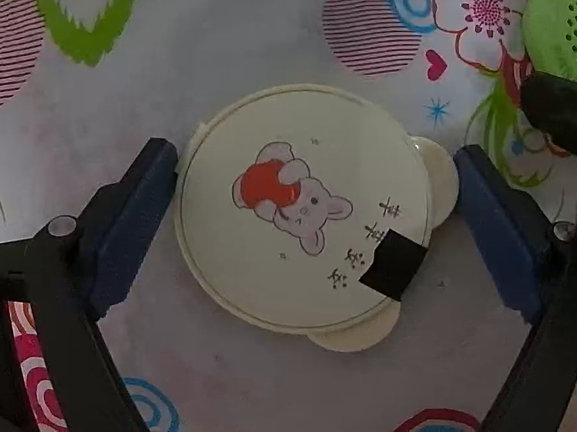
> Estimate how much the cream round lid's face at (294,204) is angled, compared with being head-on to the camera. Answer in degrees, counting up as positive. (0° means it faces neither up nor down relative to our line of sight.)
0
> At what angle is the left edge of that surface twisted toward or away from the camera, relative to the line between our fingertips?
Away by 1°.
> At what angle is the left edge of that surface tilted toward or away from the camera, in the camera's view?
Away by 2°.
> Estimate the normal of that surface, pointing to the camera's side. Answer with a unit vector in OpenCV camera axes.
(-0.06, 0.02, -1.00)
